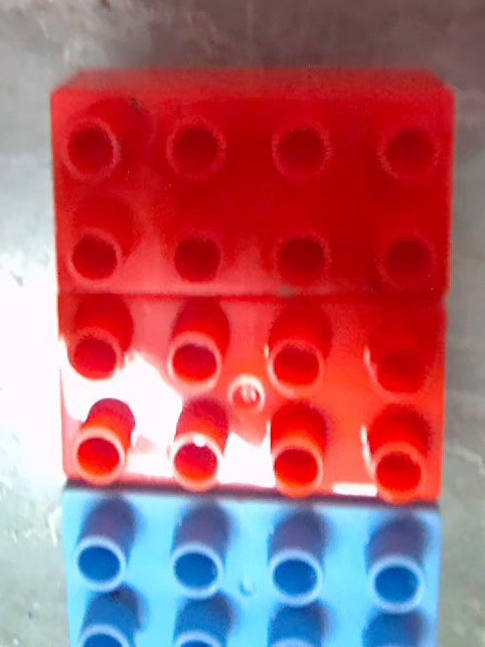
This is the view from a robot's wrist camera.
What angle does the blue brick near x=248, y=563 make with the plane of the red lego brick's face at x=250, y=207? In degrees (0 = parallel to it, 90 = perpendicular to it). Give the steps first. Ends: right x=445, y=578; left x=56, y=549
Axis, left to right (right, down, forward): x=1.00, y=0.04, z=-0.02
Other normal: x=-0.03, y=0.48, z=-0.88
Result: 0°
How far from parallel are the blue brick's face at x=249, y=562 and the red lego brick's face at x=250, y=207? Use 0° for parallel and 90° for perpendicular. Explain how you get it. Normal (right, down, forward): x=-0.04, y=0.48, z=-0.88
Other normal: x=-0.03, y=0.48, z=-0.88
Result: 0°
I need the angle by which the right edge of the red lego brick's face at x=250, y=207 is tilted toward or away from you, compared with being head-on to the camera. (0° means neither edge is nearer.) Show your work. Normal (right, down, forward): x=-0.03, y=0.48, z=-0.88
Result: 1° toward
